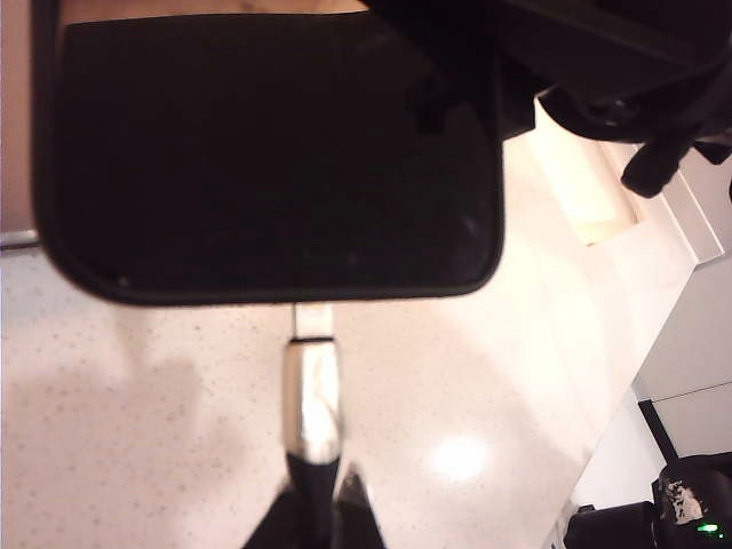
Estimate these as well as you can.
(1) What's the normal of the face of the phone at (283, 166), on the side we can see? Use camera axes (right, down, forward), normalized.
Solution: x=0.48, y=-0.09, z=-0.87
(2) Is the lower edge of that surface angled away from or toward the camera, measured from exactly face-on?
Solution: toward the camera
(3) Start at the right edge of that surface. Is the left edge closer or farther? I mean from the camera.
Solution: closer
